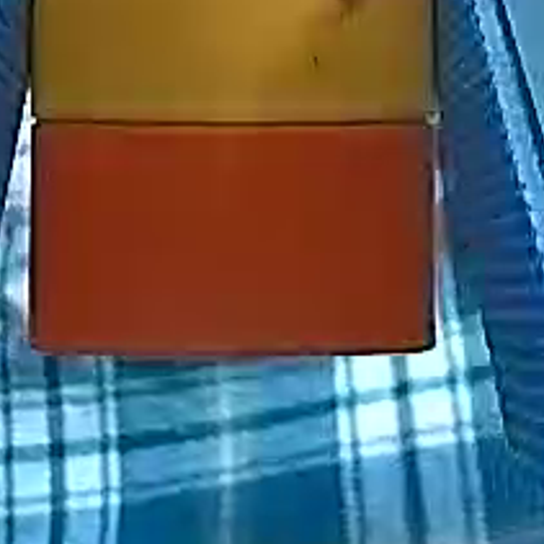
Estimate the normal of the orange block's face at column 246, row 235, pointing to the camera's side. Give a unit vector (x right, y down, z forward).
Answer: [0.06, 0.34, -0.94]
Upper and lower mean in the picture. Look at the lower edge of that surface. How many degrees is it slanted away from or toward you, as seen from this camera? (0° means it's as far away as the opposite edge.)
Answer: away by 18 deg
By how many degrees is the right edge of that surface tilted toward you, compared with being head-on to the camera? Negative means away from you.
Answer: -2
